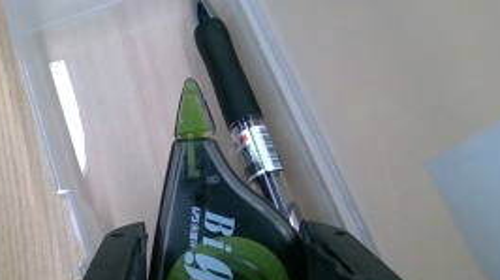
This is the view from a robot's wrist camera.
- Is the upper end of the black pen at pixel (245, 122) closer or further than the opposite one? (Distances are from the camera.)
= Further.
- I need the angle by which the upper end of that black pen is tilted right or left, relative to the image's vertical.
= Left by 22 deg.
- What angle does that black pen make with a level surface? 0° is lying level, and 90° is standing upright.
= 1 deg.
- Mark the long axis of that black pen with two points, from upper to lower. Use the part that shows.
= (196, 2) and (290, 231)
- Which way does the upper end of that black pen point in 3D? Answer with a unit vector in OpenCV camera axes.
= (-0.37, -0.86, 0.34)
